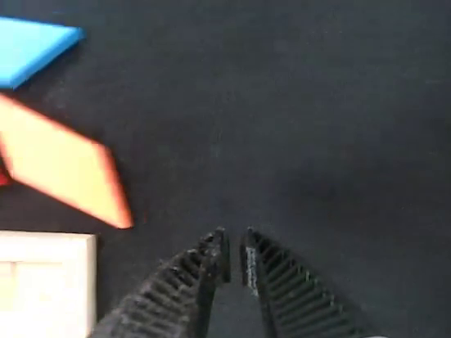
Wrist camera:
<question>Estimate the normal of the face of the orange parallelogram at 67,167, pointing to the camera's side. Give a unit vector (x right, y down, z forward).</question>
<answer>x=-0.08, y=0.05, z=-1.00</answer>
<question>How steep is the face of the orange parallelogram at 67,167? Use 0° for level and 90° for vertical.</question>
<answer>3 deg.</answer>
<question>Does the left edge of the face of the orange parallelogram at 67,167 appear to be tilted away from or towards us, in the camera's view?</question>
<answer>Away.</answer>
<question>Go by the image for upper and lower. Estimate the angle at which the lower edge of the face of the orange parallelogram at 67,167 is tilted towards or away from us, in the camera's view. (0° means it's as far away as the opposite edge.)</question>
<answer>Away by 3 deg.</answer>
